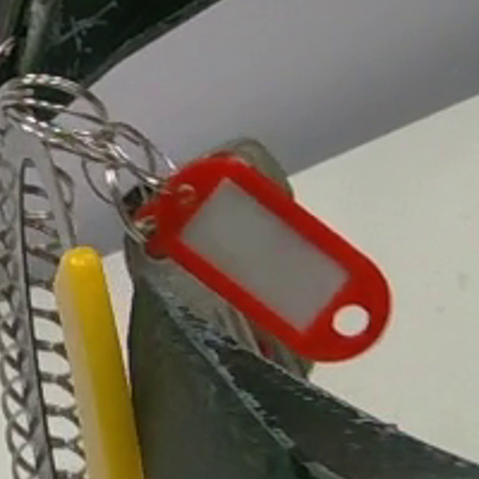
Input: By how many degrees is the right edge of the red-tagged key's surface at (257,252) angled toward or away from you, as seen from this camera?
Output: 12° away from me
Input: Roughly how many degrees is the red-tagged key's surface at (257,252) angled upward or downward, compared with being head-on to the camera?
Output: 8° downward
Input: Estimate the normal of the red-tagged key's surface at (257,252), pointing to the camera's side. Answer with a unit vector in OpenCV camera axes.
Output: x=0.19, y=0.12, z=-0.97
